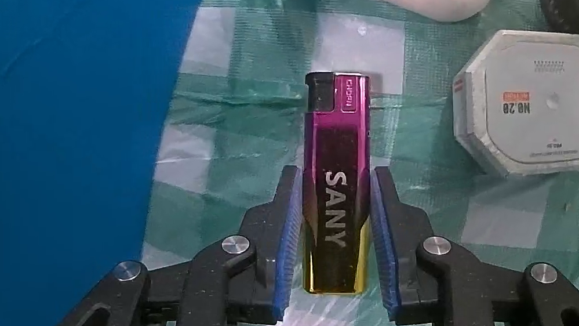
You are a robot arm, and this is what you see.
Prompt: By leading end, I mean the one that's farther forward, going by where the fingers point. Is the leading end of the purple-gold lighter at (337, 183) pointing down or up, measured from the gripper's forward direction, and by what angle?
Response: up by 71 degrees

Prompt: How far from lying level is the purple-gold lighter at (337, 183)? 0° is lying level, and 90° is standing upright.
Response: 4 degrees

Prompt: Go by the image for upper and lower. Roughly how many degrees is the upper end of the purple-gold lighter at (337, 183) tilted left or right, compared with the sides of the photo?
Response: right by 2 degrees

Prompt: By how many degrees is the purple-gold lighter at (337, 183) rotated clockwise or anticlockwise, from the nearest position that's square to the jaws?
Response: clockwise by 2 degrees

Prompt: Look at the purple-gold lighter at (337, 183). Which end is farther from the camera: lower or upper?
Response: lower

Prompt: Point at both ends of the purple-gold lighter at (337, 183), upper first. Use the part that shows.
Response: (340, 72) and (333, 294)

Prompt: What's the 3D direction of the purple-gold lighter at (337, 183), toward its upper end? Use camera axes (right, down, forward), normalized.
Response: x=0.03, y=-0.99, z=-0.15

